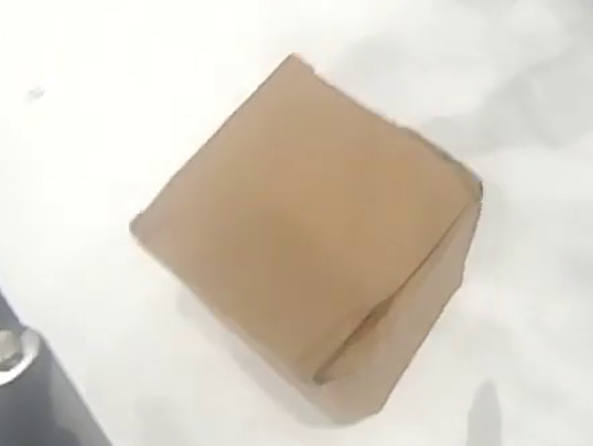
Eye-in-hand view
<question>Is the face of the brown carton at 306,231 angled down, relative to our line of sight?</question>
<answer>no</answer>
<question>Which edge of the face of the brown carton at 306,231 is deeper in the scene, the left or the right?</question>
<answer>left</answer>
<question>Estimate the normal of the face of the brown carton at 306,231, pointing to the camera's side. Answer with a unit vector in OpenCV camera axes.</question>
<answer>(-0.25, -0.35, -0.90)</answer>
